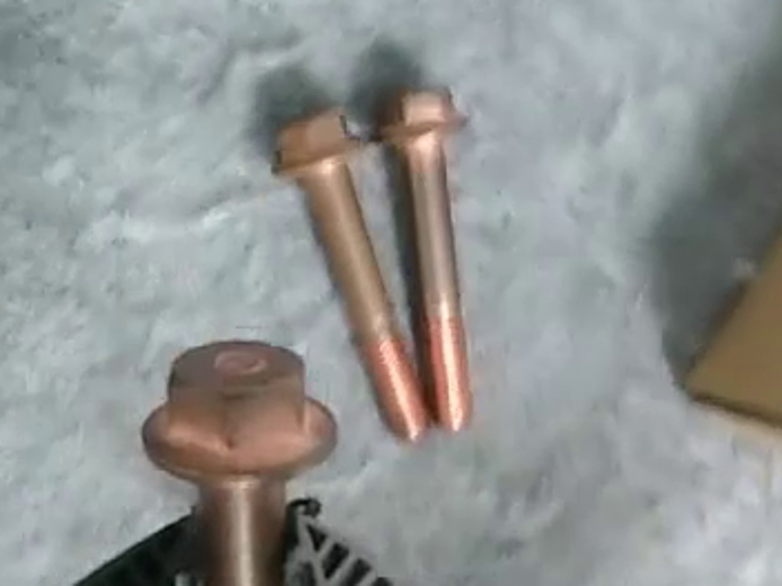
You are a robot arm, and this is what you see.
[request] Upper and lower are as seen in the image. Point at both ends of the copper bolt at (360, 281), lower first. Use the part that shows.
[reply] (415, 439) and (304, 118)
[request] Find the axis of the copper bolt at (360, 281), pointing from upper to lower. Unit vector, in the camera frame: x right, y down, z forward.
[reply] [0.31, 0.91, 0.28]
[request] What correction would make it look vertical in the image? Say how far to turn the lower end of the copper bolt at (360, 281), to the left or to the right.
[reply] turn it 19° to the left
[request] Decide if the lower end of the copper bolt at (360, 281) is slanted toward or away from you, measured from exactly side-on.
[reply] away from me
